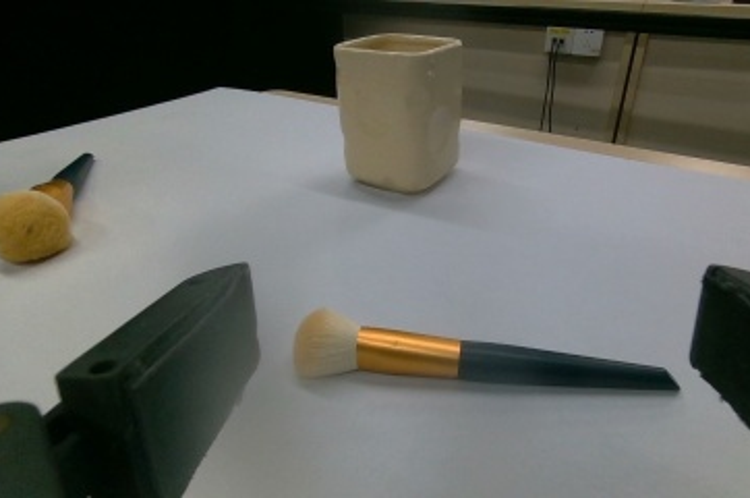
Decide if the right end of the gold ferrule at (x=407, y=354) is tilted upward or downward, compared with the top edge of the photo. down
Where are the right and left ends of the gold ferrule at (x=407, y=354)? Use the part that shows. (x=458, y=362) and (x=356, y=345)
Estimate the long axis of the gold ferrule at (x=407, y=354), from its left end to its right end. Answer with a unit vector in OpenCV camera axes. [0.97, 0.16, -0.18]
